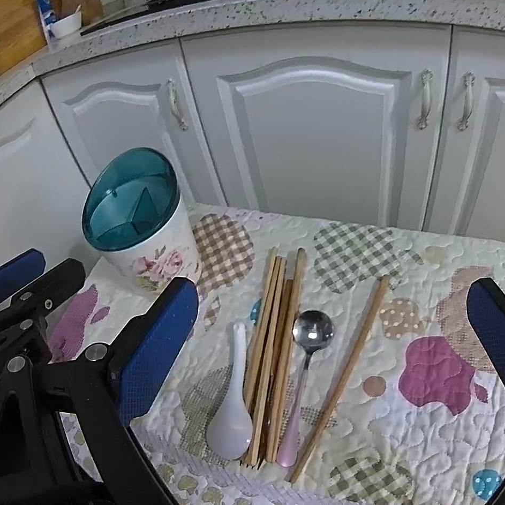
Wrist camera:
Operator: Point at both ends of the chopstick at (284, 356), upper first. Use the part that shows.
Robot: (301, 248) and (270, 461)
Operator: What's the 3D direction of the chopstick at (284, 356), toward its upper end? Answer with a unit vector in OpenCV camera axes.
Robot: x=0.22, y=-0.80, z=0.55
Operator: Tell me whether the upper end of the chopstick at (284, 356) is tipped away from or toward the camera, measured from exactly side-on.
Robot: Away.
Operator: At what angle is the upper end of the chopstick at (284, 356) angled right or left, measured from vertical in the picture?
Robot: Right by 8°.
